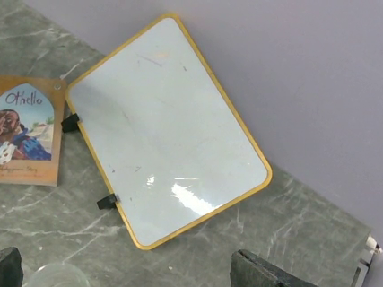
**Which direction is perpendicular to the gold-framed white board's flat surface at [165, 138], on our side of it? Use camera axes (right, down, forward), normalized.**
[-0.23, -0.26, -0.94]

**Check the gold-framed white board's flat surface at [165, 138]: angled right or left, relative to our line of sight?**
Left.

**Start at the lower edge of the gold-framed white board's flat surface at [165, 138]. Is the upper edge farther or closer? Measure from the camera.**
Farther.

